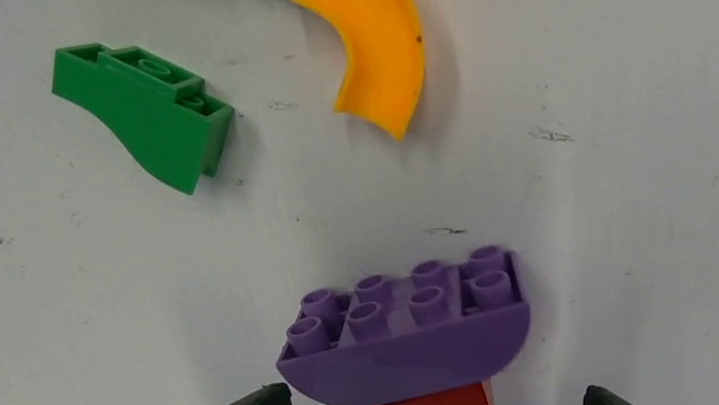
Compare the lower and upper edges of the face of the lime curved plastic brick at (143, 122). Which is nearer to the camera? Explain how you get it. Normal (right, down, forward): [-0.15, 0.33, -0.93]
Result: upper
